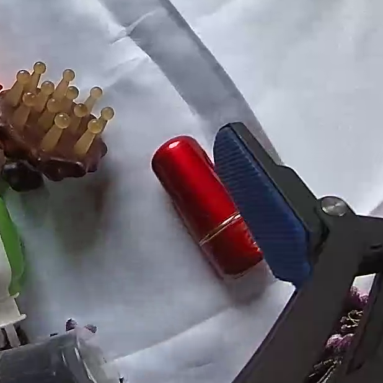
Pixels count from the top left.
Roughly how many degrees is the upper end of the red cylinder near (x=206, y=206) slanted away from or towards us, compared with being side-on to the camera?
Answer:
Away by 9 degrees
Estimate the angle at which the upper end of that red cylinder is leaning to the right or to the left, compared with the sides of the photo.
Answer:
Left by 29 degrees
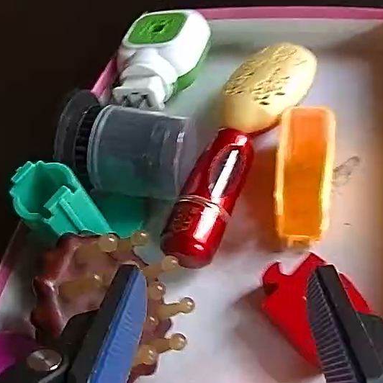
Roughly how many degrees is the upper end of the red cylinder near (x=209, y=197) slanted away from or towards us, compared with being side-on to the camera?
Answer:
Away by 29 degrees
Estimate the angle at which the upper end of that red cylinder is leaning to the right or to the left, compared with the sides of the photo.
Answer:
Right by 25 degrees
